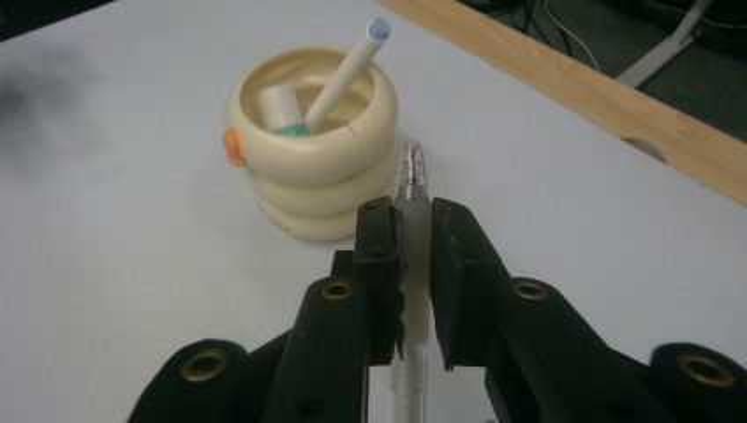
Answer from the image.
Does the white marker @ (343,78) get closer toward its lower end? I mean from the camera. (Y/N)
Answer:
N
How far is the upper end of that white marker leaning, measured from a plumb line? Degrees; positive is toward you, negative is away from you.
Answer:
2
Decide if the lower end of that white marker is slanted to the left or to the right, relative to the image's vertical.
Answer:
left
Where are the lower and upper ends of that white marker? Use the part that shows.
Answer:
(303,130) and (386,23)
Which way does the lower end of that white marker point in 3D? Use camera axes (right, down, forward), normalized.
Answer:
[-0.59, 0.48, 0.65]
